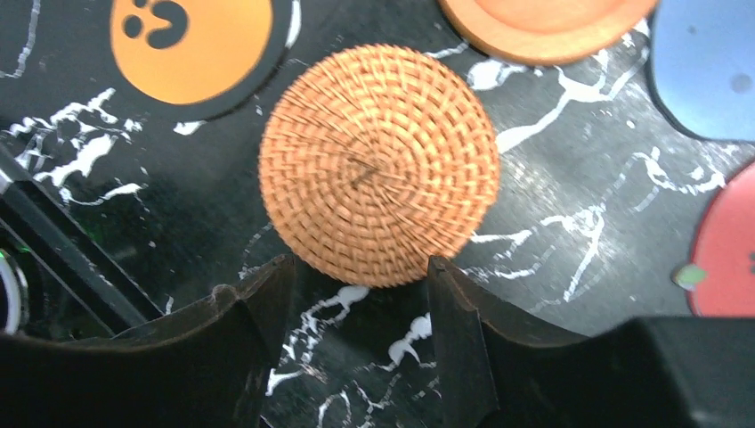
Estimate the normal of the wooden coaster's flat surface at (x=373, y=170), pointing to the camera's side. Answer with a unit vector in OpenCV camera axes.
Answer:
x=-0.12, y=0.09, z=-0.99
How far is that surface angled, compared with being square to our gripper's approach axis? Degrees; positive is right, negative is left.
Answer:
-11
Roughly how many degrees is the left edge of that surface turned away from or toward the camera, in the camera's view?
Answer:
Away by 8 degrees.
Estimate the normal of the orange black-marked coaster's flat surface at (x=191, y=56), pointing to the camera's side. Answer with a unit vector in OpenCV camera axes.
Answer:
x=-0.12, y=0.11, z=-0.99
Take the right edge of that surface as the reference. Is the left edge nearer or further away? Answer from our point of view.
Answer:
Further away.
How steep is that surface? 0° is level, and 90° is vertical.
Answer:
1 degree.
